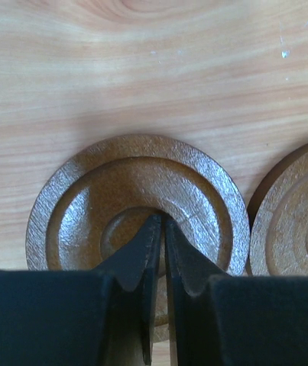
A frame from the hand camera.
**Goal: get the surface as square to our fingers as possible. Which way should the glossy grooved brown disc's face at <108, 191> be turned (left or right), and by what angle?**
turn it 10° left

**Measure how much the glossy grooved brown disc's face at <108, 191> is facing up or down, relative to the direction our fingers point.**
37° up

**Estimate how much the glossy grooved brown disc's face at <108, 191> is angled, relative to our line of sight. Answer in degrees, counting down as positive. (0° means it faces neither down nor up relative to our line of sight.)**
14

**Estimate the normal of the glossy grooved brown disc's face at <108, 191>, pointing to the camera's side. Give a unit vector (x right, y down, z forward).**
(0.10, 0.21, -0.97)

